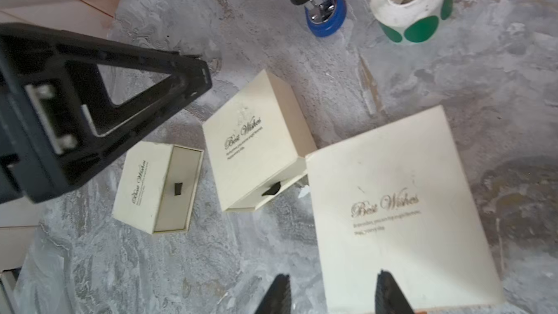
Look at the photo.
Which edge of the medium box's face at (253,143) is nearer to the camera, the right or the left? Right
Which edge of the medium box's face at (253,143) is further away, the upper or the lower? Upper
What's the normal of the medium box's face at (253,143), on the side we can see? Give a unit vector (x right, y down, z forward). [-0.63, -0.16, -0.76]
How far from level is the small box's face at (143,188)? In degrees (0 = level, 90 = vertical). 1 degree
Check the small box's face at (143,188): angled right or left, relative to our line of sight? Left
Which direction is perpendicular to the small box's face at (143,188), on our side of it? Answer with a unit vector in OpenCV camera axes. [-0.63, -0.16, -0.76]
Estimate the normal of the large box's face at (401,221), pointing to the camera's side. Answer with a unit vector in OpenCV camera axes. [-0.64, -0.15, -0.76]
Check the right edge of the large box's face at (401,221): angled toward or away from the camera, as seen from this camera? Toward
